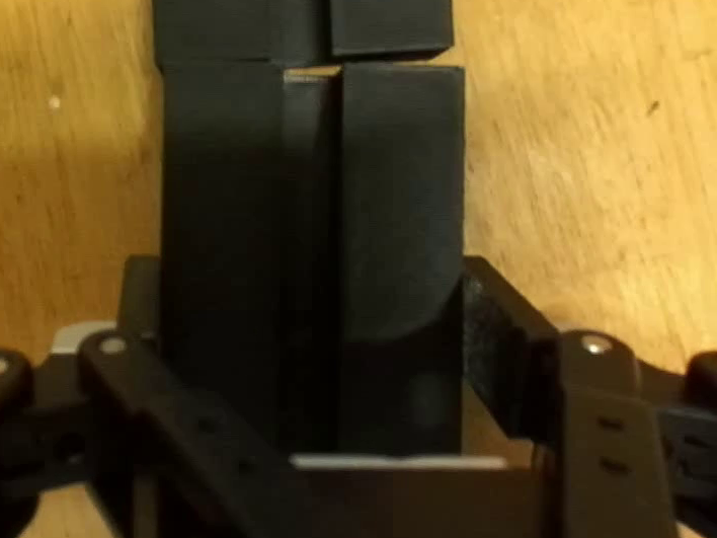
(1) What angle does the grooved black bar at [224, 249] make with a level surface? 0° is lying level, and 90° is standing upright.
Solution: 3°
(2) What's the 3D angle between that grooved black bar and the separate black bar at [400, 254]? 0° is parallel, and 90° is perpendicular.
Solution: 3°
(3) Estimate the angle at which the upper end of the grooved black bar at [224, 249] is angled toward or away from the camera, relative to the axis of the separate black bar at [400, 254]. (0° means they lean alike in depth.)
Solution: 3° away from the camera
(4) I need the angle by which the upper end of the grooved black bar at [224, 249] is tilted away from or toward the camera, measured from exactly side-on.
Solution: 7° toward the camera
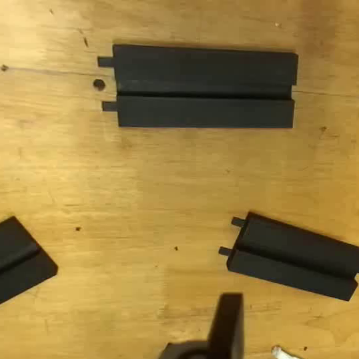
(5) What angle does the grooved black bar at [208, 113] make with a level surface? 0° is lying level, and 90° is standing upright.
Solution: 1°
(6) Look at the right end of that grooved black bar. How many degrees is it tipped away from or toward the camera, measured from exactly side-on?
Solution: 7° away from the camera
